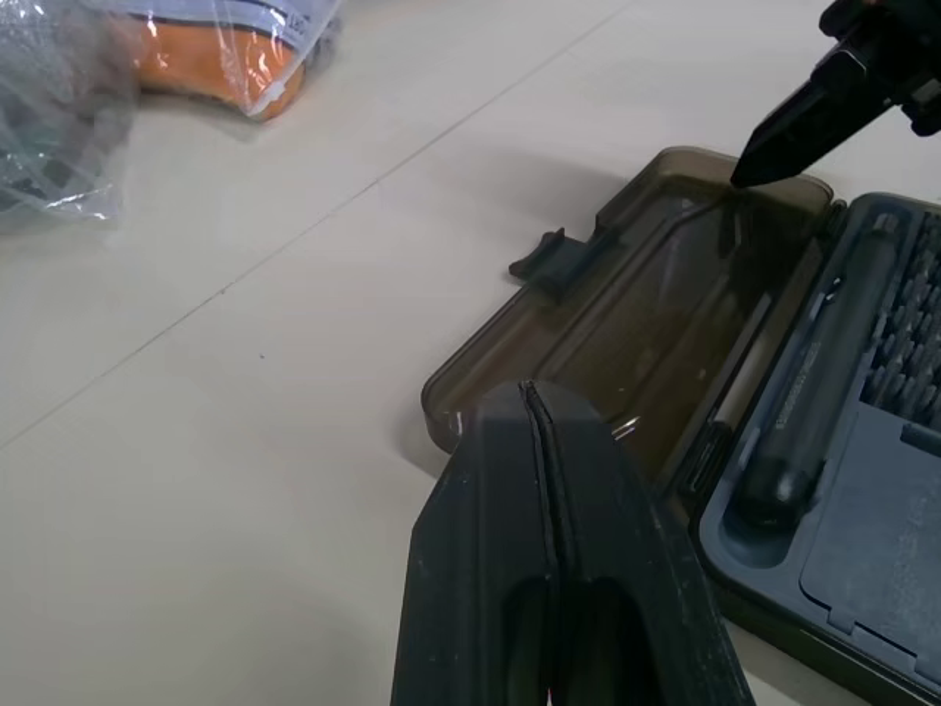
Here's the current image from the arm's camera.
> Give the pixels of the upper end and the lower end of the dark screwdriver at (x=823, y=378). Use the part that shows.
(x=892, y=215) and (x=758, y=527)
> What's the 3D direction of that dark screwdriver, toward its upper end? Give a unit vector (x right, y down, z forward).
[0.59, -0.63, 0.51]
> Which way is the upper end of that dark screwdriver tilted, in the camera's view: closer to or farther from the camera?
Farther from the camera
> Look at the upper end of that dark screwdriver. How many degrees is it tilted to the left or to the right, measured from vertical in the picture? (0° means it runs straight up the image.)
To the right by 23 deg
